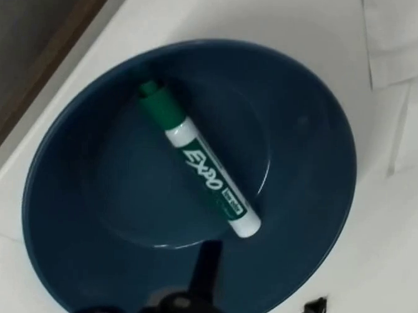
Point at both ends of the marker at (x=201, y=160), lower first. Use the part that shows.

(x=254, y=233) and (x=145, y=81)

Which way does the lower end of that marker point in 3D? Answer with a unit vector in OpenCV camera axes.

[0.49, 0.72, 0.50]

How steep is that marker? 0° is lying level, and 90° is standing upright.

1°.

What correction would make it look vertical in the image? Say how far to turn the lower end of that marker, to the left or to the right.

Turn it 35° left.

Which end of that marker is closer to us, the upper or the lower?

Upper.

